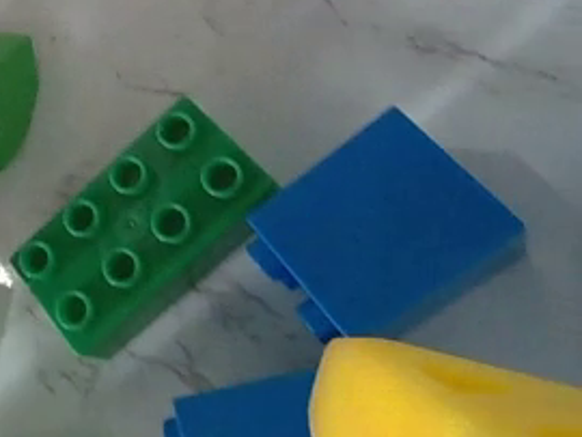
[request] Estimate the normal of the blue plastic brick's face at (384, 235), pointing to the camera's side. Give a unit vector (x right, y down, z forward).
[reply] [-0.18, -0.19, -0.97]
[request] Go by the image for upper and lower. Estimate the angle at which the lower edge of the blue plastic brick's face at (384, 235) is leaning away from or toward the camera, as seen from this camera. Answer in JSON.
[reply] {"direction": "toward", "degrees": 10}
